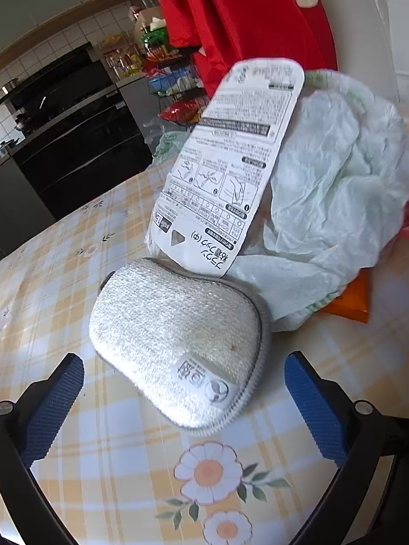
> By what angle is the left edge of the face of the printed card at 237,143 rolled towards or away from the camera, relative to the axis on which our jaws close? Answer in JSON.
{"direction": "away", "degrees": 54}
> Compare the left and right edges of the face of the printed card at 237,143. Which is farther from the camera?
left
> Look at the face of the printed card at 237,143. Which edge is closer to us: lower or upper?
lower
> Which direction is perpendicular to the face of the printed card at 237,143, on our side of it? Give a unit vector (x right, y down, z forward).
x=-0.75, y=-0.11, z=-0.66
